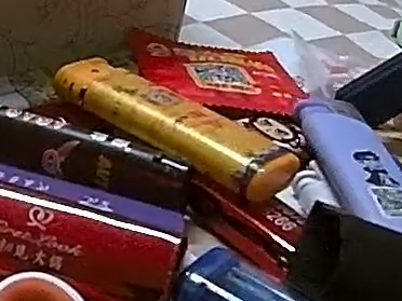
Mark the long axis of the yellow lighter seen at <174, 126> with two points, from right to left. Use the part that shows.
<288, 191> and <58, 65>

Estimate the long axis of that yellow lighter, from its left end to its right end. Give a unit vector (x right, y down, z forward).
[0.76, 0.43, -0.48]

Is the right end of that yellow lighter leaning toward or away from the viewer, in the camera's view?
toward

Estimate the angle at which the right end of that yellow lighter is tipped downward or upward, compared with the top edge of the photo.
down by 29 deg

